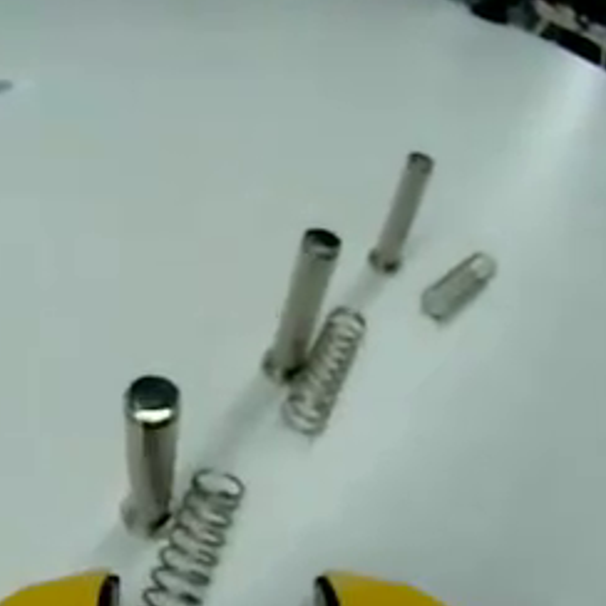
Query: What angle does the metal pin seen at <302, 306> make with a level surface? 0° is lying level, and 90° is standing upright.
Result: 89 degrees.
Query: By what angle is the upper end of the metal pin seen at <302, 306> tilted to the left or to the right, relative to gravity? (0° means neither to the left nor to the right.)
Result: 1 degree left.
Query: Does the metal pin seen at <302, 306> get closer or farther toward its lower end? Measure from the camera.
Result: Farther.
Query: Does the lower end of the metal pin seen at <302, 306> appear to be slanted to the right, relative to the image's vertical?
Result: No.
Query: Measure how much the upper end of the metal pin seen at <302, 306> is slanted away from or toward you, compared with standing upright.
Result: 1 degree toward.
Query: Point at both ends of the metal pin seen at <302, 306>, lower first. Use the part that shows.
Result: <280, 382> and <323, 229>
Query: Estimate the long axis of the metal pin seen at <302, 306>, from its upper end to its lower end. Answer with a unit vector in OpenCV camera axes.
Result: [-0.21, 0.72, 0.67]
